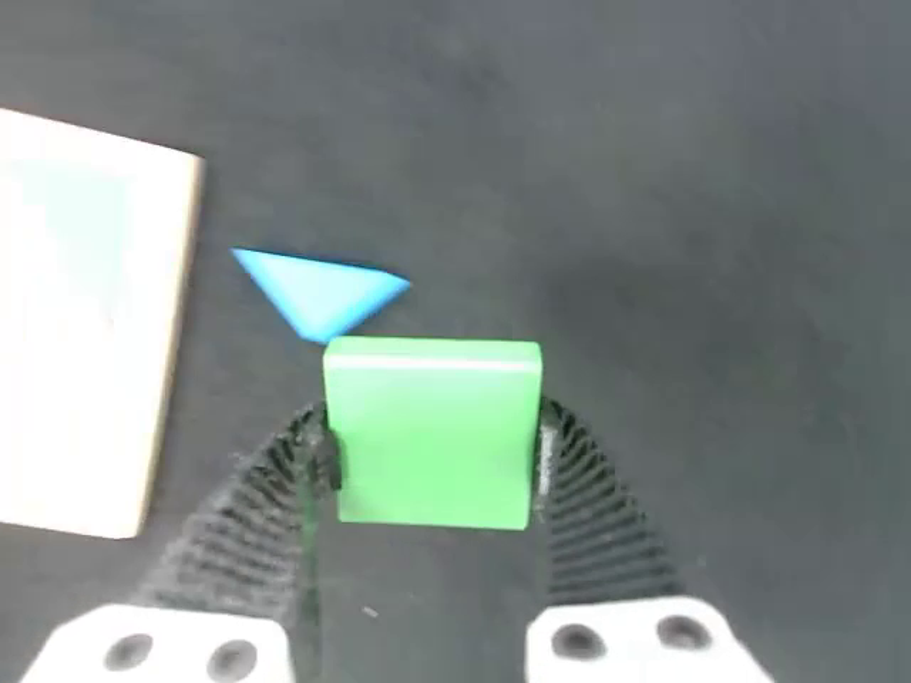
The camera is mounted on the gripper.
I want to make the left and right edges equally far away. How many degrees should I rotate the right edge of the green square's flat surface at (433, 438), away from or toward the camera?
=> turn it 7 degrees away from the camera
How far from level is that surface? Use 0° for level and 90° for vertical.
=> 22 degrees
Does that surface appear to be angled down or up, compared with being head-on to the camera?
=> down
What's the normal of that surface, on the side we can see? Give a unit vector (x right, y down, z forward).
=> x=-0.07, y=0.40, z=-0.91
